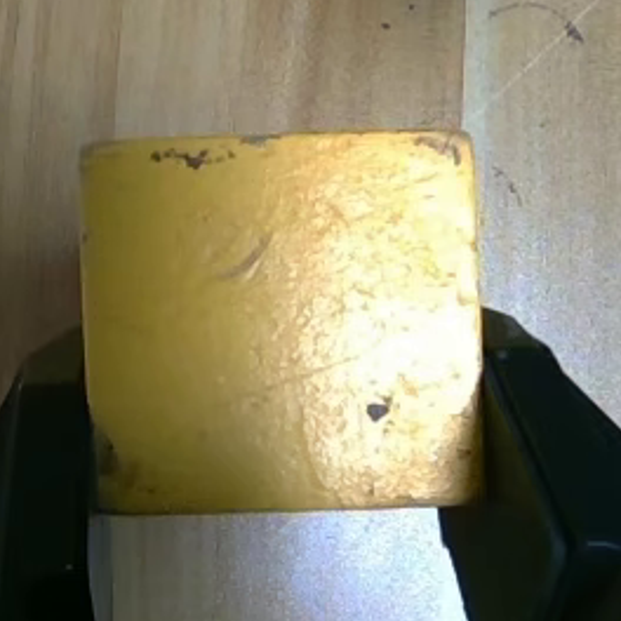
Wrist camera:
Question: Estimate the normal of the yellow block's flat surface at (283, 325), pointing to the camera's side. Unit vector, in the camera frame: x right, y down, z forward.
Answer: [0.12, -0.01, -0.99]

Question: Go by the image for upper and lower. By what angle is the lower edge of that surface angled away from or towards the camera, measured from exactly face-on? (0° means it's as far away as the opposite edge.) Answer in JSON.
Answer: {"direction": "none", "degrees": 0}

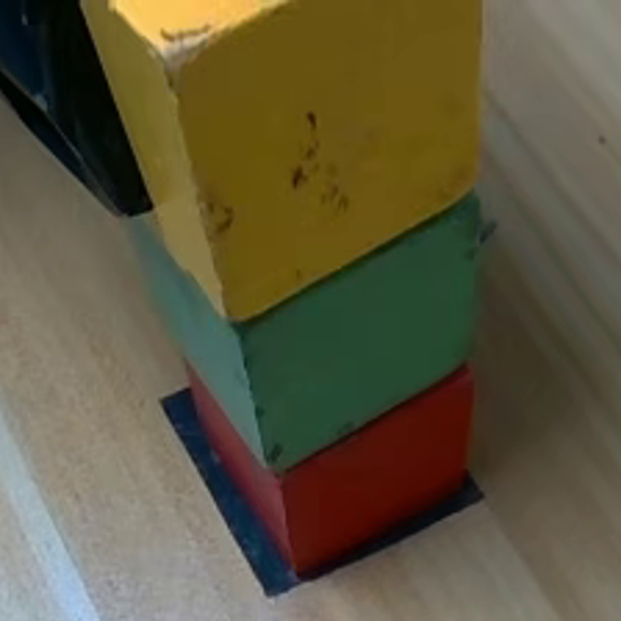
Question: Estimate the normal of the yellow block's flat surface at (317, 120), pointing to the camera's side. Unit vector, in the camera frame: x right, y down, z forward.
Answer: [0.50, 0.58, -0.64]

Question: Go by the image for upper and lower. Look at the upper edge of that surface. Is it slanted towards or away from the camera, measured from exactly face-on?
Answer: towards

